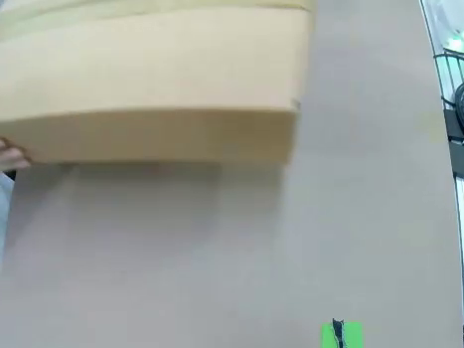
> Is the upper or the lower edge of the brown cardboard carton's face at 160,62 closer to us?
The lower edge.
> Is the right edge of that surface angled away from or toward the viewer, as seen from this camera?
Toward the viewer.
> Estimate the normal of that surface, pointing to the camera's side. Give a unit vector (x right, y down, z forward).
[-0.13, -0.30, -0.95]
